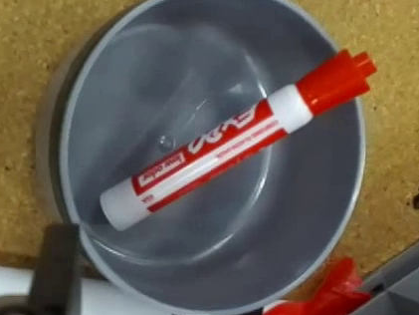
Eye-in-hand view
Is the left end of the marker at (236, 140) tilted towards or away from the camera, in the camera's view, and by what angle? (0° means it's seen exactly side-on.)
away from the camera by 7°
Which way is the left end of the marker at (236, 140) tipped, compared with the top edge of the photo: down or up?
down
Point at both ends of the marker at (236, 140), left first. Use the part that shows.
(107, 219) and (370, 58)
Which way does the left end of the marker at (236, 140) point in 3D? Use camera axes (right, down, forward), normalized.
x=-0.84, y=0.52, z=0.16
